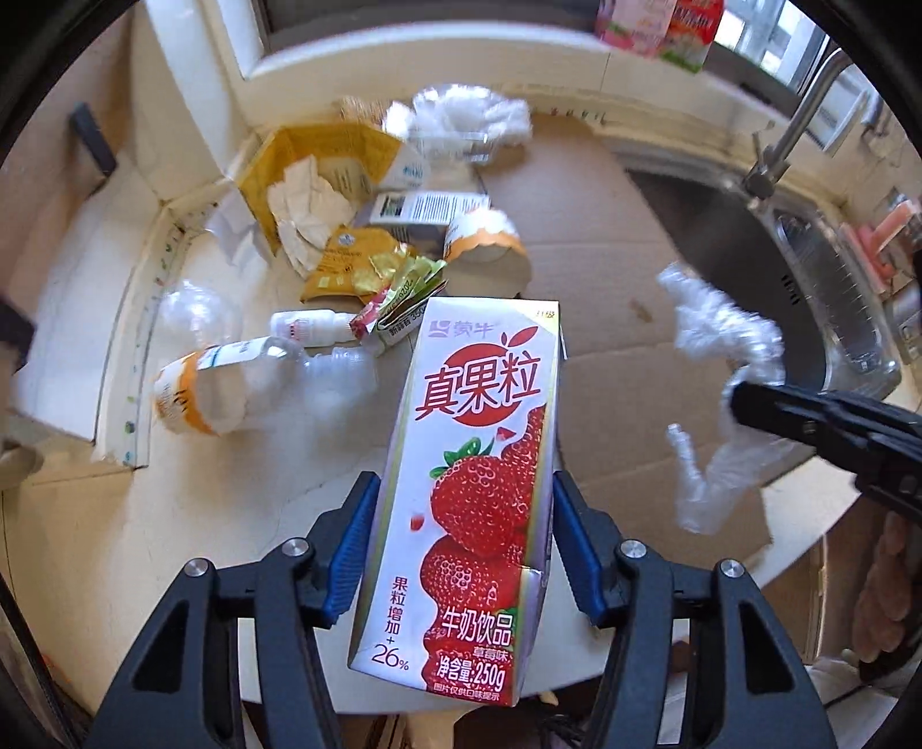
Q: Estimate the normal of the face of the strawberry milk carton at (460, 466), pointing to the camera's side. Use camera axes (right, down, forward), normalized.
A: (-0.11, -0.49, -0.86)
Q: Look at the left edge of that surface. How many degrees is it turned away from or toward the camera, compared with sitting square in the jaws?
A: 8° away.
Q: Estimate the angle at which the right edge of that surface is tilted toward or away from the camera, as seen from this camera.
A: 7° toward.
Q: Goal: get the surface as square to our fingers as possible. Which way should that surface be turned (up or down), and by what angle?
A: Turn it 42° down.
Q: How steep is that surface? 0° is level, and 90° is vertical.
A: 10°.
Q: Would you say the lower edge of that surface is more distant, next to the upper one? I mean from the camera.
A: No.
